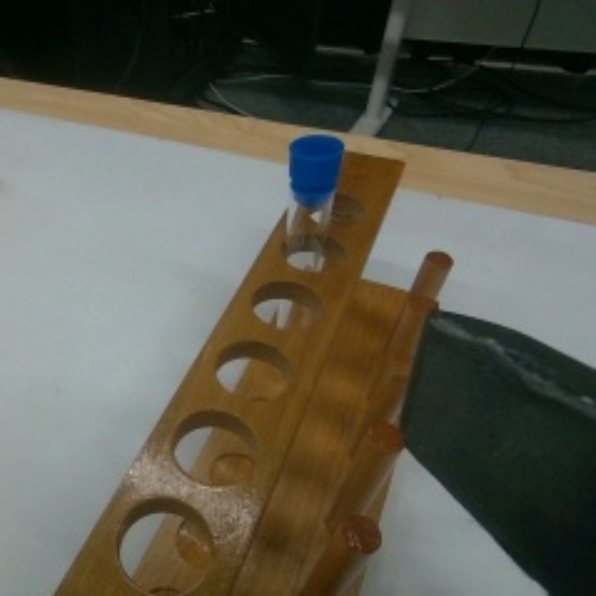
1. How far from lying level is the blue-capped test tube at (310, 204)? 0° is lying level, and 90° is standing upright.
86°
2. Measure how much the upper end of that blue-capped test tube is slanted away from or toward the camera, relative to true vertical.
3° toward the camera
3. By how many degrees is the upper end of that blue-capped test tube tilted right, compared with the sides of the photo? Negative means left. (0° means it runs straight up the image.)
8
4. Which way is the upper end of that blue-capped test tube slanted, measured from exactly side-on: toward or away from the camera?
toward the camera
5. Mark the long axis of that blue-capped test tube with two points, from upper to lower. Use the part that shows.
(319, 135) and (301, 270)
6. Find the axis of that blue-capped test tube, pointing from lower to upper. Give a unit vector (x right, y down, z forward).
(0.09, -0.68, -0.73)
